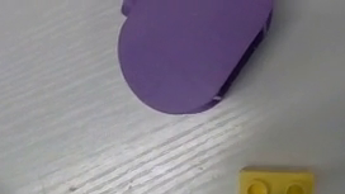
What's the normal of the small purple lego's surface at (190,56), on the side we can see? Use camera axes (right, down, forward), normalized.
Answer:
x=-0.18, y=0.00, z=-0.98
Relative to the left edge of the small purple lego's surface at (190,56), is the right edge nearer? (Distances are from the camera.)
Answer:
Yes
